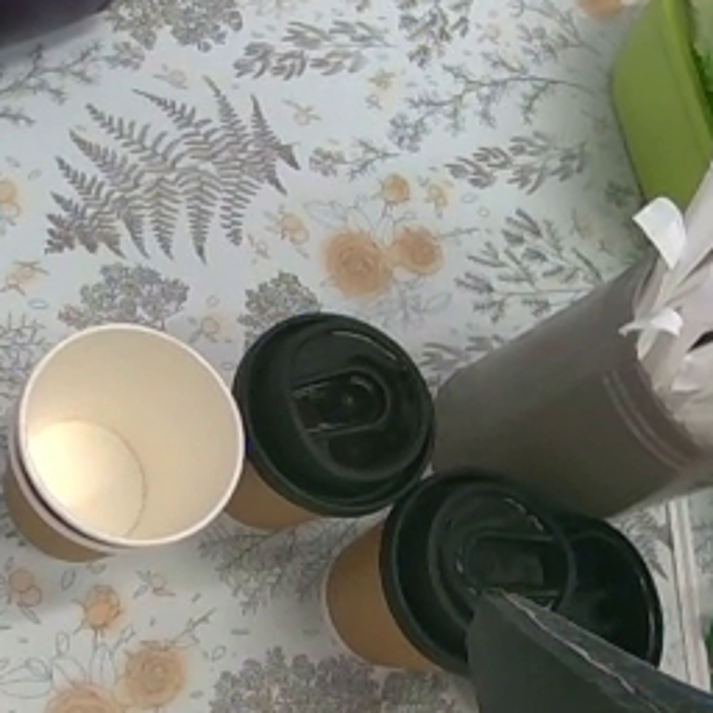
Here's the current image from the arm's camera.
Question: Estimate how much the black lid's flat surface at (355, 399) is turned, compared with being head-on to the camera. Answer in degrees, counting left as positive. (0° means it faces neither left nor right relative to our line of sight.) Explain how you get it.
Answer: Normal (right, down, forward): (0.45, -0.38, -0.81)
Result: -29

